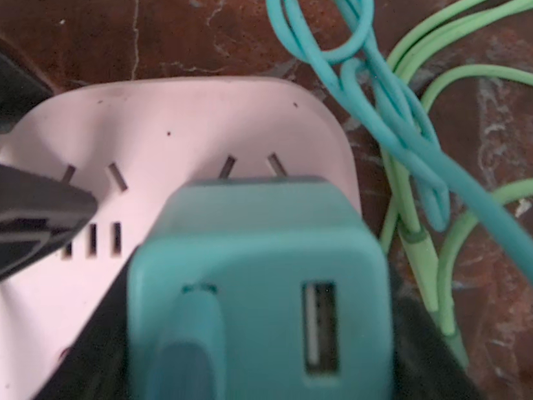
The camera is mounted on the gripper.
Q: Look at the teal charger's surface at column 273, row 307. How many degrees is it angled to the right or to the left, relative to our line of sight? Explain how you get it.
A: Normal (right, down, forward): (0.03, 0.18, -0.98)
Result: right by 3 degrees
